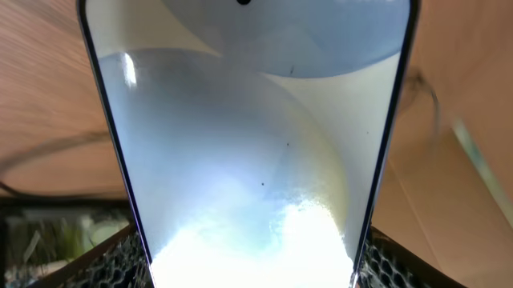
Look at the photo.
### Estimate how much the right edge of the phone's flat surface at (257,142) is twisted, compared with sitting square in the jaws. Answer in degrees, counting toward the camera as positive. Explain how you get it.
Normal (right, down, forward): x=-0.02, y=0.38, z=-0.92
Line between the fingertips: x=1.00, y=0.01, z=0.00
Result: 1

